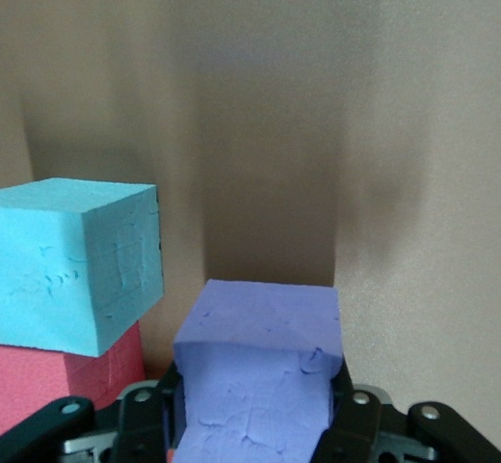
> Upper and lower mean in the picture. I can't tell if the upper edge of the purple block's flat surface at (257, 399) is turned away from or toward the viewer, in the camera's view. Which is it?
Toward
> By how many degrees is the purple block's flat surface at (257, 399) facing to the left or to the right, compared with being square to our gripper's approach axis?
Left by 3 deg
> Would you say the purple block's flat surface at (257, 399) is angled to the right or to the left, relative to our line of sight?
Left
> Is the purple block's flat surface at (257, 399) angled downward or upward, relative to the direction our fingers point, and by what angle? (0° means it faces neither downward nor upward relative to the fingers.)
Down by 9 deg
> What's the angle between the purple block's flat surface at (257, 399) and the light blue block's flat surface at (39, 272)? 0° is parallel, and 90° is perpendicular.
4 deg
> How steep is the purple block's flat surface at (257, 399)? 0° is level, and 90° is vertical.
5 deg
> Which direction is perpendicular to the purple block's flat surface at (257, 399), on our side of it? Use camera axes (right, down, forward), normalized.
(-0.14, 0.24, -0.96)
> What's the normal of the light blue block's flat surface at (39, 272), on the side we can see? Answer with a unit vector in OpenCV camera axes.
(-0.21, 0.26, -0.94)
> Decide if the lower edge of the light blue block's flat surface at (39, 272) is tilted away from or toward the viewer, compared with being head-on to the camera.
Away
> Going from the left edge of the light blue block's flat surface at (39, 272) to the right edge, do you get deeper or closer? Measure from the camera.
Closer
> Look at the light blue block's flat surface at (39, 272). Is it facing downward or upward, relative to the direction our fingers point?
Down
